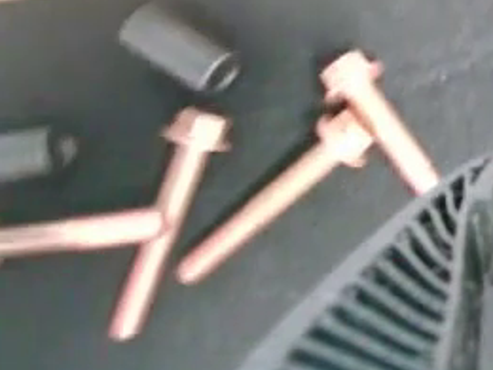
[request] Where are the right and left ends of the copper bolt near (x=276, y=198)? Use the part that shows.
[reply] (x=362, y=123) and (x=181, y=280)
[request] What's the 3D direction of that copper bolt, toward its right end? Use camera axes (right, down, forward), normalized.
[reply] [0.68, -0.63, -0.37]
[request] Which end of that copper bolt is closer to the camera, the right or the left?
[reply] The right end
